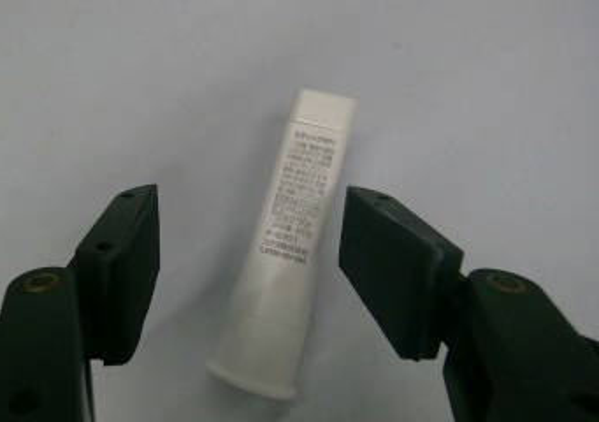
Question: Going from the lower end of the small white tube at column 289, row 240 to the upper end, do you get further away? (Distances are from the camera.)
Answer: Yes.

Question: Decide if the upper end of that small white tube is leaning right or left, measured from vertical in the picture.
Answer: Right.

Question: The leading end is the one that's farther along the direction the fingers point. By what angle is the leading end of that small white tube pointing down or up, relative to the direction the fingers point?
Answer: 61 deg up.

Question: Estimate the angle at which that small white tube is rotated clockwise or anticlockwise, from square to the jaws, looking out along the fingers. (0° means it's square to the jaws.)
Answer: 19 deg clockwise.

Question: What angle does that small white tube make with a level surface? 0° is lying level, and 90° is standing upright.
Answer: 2 deg.

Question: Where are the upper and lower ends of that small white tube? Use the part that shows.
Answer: column 328, row 94 and column 248, row 390

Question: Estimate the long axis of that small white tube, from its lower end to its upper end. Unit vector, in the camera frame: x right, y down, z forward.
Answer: x=0.25, y=-0.94, z=0.23

